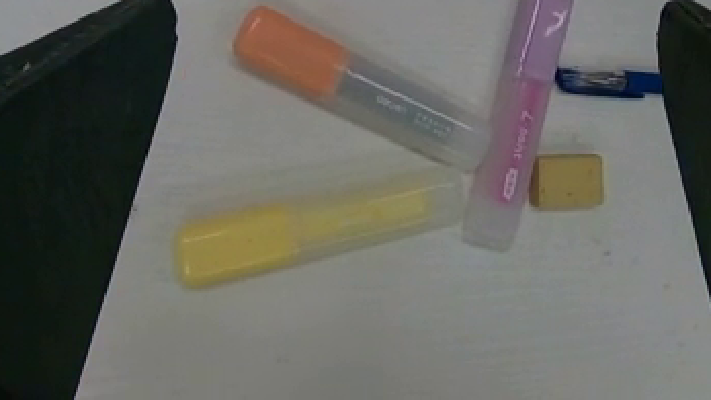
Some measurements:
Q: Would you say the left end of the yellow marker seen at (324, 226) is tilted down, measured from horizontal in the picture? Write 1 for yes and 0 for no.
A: 1
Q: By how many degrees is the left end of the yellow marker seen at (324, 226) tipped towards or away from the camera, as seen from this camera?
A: 16 degrees towards the camera
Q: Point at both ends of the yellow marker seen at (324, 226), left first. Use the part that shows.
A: (177, 261) and (462, 193)
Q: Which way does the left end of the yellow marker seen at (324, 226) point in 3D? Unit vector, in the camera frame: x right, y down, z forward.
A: x=-0.93, y=0.19, z=-0.30
